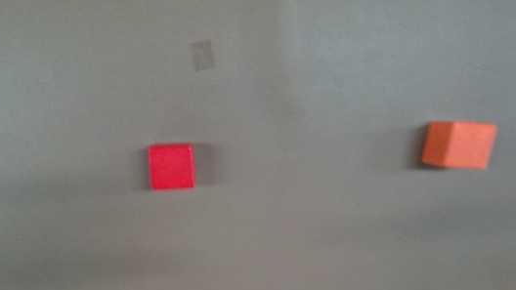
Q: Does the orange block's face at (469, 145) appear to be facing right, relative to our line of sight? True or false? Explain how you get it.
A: Normal (right, down, forward): [0.13, 0.02, -0.99]
Result: true
